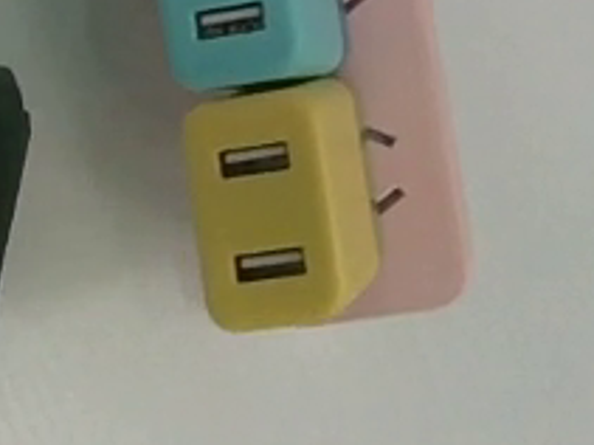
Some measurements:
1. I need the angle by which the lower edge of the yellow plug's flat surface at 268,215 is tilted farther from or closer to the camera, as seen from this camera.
Farther by 4°.
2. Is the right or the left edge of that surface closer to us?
Right.
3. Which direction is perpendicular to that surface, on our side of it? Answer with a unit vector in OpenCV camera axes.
[-0.16, 0.07, -0.98]
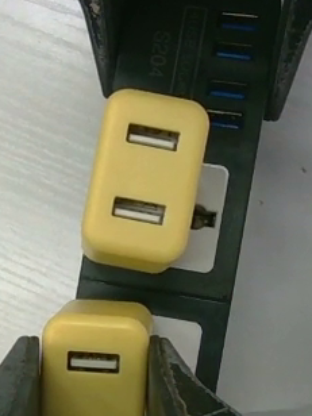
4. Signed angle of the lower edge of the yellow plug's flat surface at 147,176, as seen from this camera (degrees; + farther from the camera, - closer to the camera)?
-10
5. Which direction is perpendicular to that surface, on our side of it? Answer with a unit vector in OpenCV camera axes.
[0.07, -0.12, -0.99]
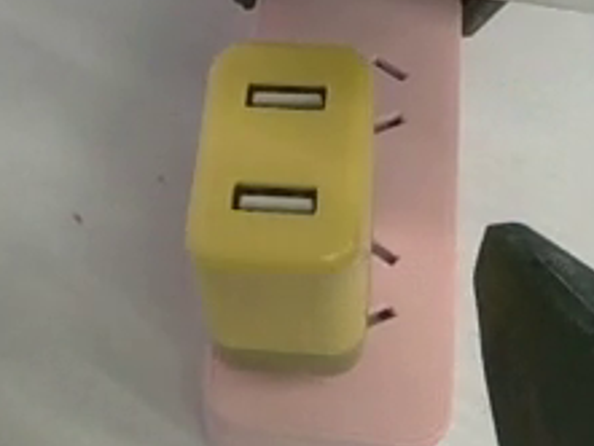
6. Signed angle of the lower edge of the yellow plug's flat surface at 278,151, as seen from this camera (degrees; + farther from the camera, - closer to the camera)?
-30
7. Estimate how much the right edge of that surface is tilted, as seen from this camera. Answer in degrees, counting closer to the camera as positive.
-6
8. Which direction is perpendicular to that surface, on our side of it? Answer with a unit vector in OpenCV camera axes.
[0.10, -0.45, -0.89]
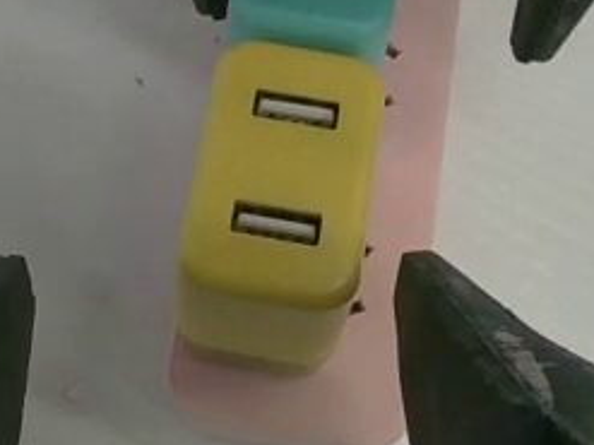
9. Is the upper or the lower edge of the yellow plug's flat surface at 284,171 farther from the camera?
Upper.
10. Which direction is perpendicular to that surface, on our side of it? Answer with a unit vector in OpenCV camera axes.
[0.09, -0.35, -0.93]
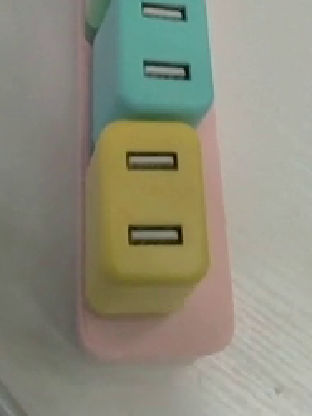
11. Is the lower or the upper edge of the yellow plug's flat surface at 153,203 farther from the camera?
Upper.
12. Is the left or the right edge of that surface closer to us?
Left.
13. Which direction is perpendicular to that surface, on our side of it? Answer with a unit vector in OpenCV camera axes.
[0.16, -0.26, -0.95]
